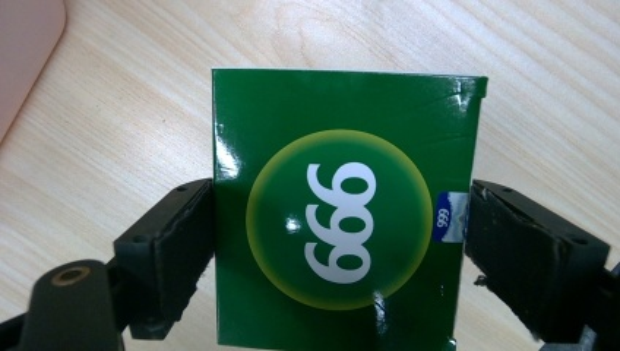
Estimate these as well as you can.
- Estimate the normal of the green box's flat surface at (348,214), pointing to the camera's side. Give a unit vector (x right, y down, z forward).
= (-0.06, 0.18, -0.98)
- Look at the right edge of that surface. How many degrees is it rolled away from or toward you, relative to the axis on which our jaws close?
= 4 degrees toward me.
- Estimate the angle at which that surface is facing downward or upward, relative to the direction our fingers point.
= 8 degrees upward.
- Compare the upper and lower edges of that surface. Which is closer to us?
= The upper edge.
